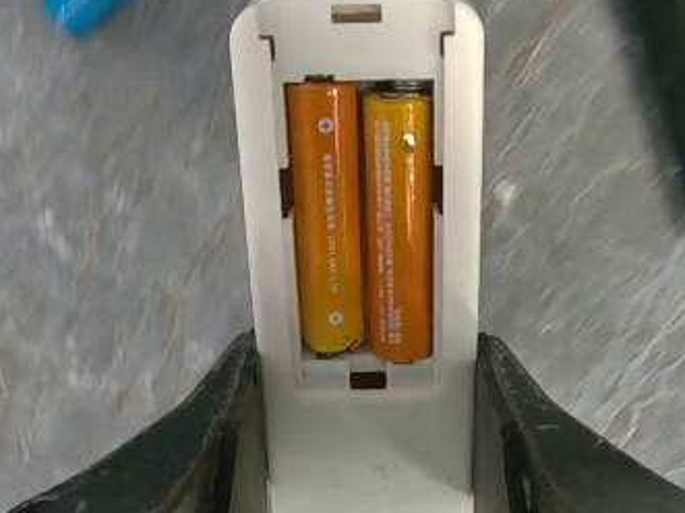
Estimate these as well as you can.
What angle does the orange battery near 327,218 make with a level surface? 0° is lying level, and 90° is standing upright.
4°
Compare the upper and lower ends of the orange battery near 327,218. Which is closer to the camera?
the upper end
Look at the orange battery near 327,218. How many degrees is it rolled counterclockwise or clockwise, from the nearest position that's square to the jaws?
1° counterclockwise
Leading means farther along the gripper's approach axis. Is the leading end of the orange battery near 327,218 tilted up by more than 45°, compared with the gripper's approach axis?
yes
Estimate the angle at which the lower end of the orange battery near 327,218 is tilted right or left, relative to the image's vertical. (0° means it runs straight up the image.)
2° right
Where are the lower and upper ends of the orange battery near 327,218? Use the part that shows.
333,353 and 321,81
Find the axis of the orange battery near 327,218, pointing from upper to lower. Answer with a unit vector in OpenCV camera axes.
(0.04, 0.94, 0.35)
